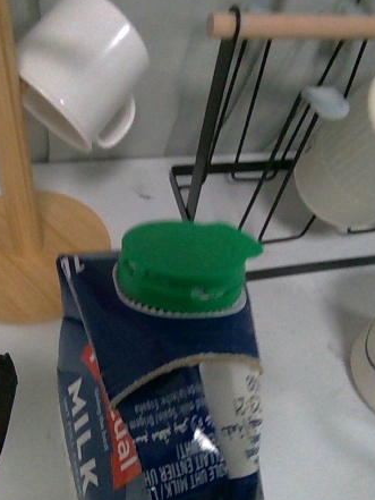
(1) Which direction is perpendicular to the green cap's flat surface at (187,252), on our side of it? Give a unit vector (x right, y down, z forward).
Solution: (0.12, -0.90, -0.41)
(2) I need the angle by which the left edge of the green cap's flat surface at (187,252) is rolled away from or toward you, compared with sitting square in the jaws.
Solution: Toward by 3°
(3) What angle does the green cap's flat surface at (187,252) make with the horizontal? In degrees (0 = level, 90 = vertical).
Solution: 26°
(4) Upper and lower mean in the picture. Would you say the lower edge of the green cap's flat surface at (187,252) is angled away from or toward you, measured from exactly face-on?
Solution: Toward
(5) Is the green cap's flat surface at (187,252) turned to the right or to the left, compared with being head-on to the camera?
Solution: Right
